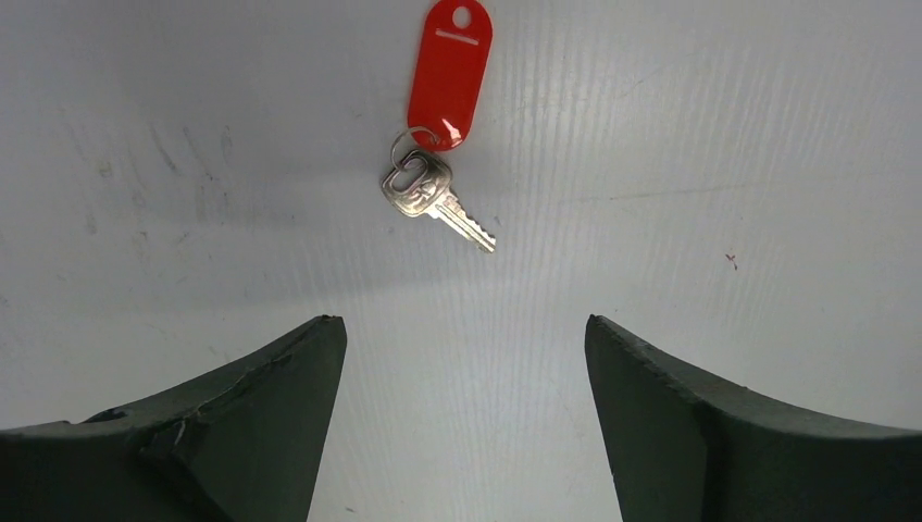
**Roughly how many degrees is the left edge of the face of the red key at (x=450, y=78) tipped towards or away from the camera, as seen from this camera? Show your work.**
Normal (right, down, forward): (0.10, 0.47, -0.88)
Result: towards by 4°

